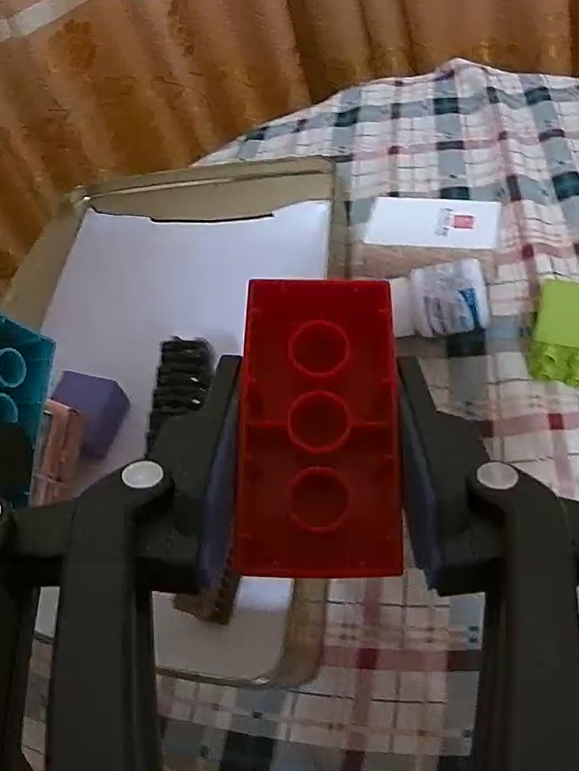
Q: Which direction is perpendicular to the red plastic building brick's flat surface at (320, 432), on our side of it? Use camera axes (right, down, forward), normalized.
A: [-0.07, -0.23, -0.97]
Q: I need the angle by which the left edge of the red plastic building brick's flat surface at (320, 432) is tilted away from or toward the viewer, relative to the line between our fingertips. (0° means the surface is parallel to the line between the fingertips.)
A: away by 2°
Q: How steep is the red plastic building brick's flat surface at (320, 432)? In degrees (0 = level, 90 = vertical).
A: 23°
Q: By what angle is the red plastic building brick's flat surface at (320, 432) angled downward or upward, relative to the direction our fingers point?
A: up by 44°
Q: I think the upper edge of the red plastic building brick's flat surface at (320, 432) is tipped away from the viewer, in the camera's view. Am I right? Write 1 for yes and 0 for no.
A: 1
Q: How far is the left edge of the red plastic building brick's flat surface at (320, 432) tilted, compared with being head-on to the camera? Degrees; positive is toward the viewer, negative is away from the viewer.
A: -1
